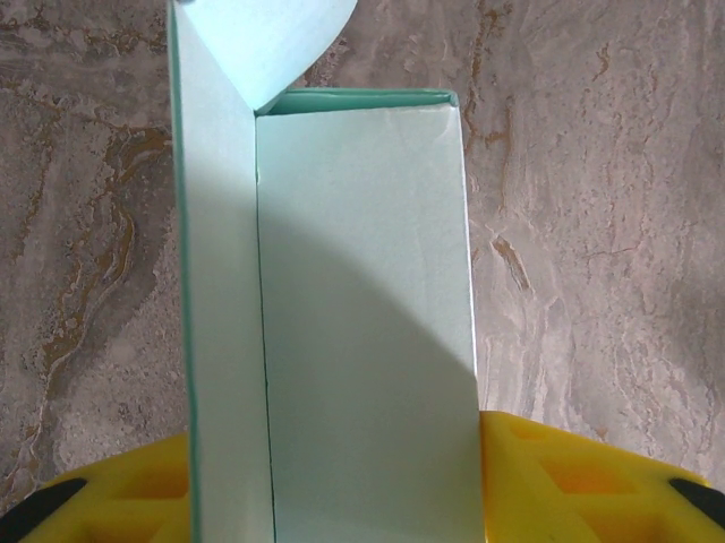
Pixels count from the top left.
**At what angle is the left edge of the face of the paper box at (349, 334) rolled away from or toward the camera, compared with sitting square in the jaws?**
0 degrees.

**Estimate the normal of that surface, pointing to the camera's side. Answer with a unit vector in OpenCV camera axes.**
[-0.04, -0.02, -1.00]

